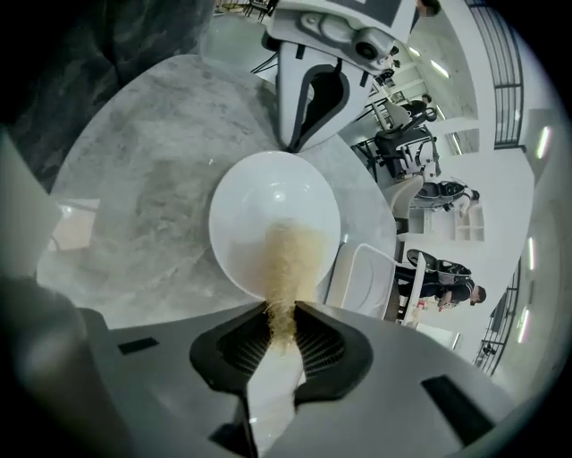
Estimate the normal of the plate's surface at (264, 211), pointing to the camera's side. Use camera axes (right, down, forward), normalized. (0.51, -0.01, -0.86)
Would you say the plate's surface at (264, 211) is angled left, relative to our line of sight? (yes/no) No
